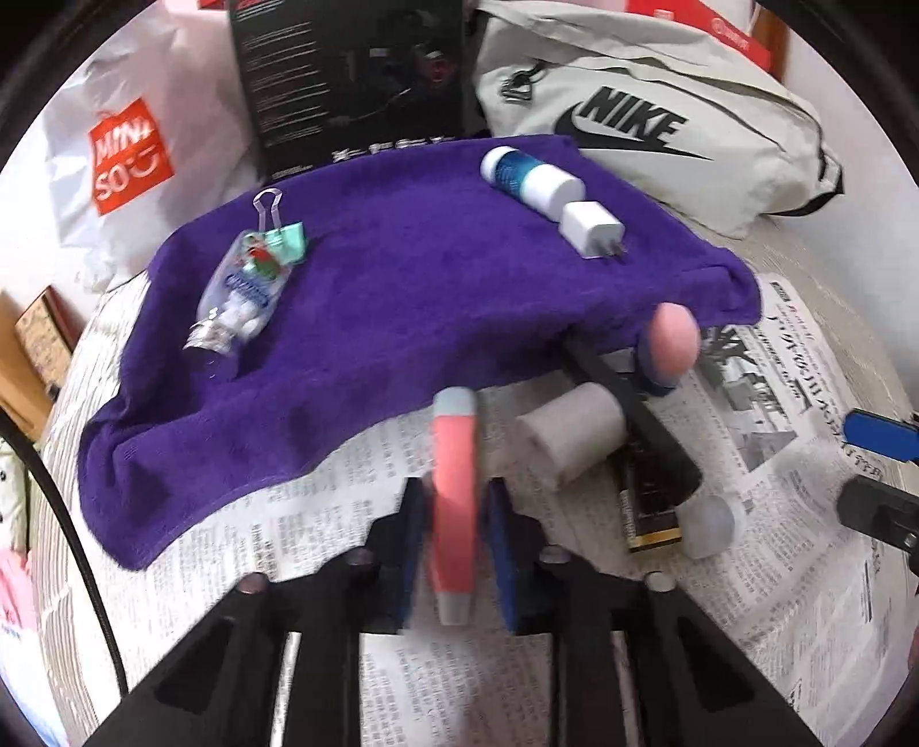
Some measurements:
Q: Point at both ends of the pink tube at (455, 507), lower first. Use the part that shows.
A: (455, 626) and (455, 387)
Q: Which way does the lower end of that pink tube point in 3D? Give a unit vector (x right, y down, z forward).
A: [0.01, 0.84, -0.55]
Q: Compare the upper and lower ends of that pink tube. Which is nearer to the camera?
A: Lower
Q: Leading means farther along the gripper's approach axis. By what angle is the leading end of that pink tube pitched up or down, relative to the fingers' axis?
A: 45° up
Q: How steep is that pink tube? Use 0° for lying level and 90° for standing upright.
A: 0°
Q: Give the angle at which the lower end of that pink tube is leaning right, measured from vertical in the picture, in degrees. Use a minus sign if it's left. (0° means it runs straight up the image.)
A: 0
